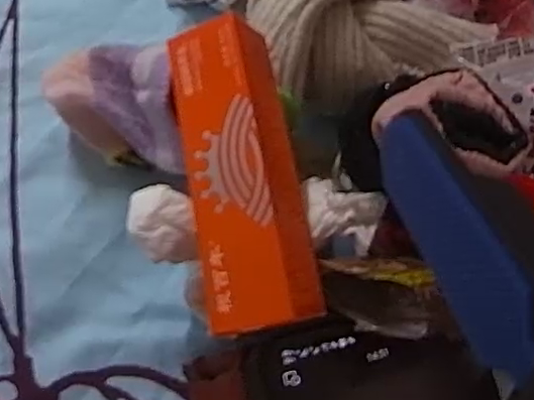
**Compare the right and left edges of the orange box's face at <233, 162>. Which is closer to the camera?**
right

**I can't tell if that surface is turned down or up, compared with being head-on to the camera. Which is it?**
up

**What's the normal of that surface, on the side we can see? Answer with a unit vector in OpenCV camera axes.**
x=-0.37, y=-0.14, z=-0.92

